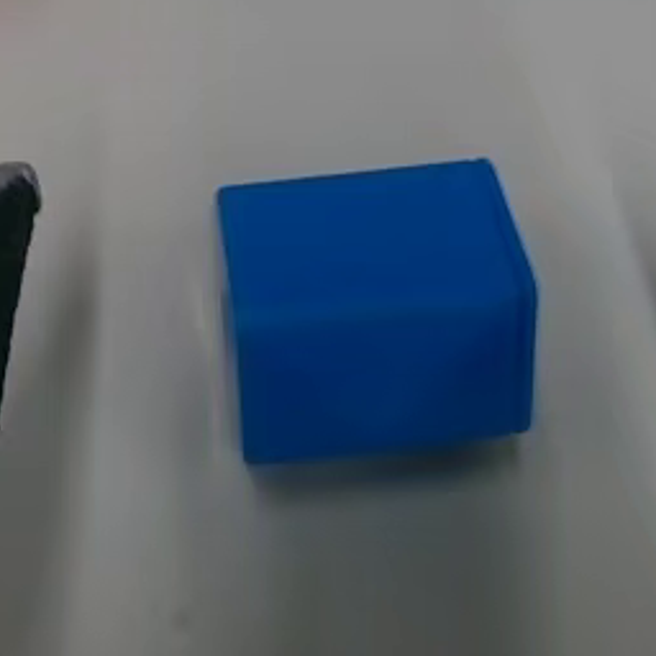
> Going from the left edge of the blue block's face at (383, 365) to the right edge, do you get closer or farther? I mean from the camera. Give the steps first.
Normal (right, down, forward): x=0.12, y=0.63, z=-0.77
Result: farther
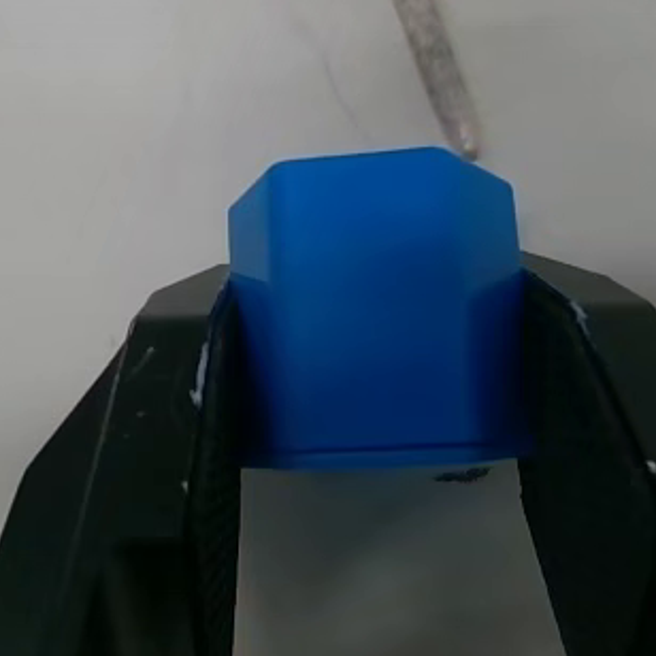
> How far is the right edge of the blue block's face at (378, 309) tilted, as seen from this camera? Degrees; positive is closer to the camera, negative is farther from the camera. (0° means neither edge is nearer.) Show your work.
Normal (right, down, forward): x=-0.08, y=-0.04, z=-1.00
Result: 1
